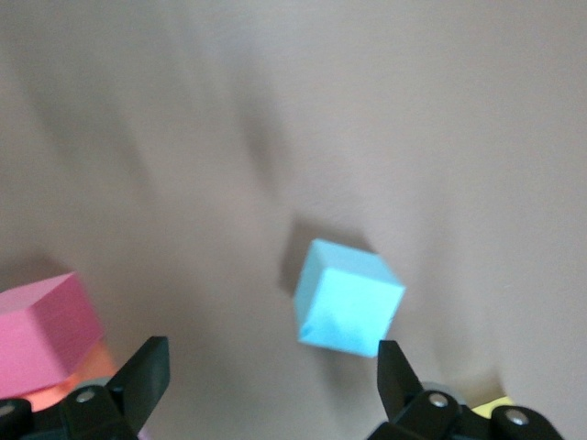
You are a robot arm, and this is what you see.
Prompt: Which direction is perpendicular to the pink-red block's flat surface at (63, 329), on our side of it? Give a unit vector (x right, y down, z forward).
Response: x=0.97, y=-0.24, z=-0.04

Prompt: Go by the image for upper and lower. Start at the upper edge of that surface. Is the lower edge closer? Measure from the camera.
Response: yep

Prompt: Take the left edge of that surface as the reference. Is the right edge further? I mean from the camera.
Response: yep

